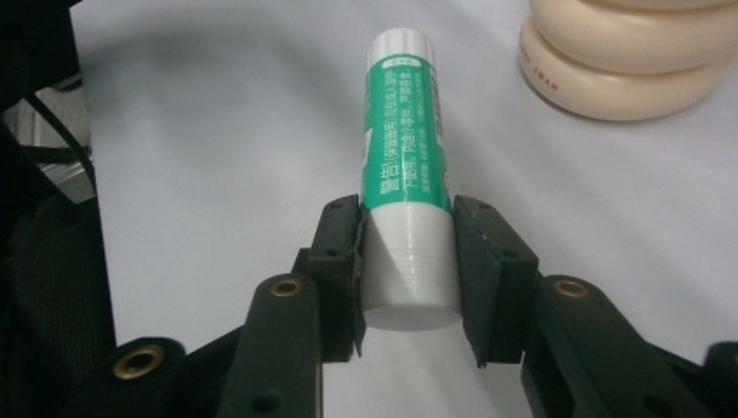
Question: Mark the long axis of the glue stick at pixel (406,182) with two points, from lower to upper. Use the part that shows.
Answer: (413,330) and (397,28)

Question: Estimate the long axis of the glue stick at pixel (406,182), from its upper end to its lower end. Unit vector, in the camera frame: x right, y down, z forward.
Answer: x=0.00, y=0.88, z=-0.47

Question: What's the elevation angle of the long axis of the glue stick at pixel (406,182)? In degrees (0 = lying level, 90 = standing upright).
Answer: 0°

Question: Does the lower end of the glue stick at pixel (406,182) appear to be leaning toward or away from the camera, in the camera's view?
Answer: Toward the camera

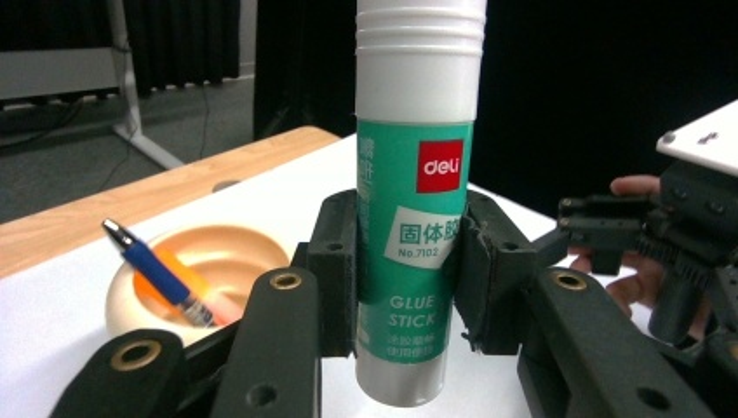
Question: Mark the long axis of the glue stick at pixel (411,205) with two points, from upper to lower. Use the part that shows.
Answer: (423,0) and (397,405)

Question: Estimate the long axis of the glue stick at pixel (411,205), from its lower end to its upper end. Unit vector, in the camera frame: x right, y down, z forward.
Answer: x=0.03, y=-0.96, z=-0.28

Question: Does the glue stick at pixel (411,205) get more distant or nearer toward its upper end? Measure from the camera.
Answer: Nearer

